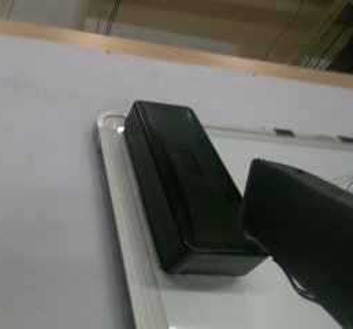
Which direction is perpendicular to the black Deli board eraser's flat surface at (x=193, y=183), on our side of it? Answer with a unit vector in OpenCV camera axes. (0.40, -0.68, -0.62)
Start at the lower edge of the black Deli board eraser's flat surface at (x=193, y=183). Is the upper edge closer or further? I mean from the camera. further
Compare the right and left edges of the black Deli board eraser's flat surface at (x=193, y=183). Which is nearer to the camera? left
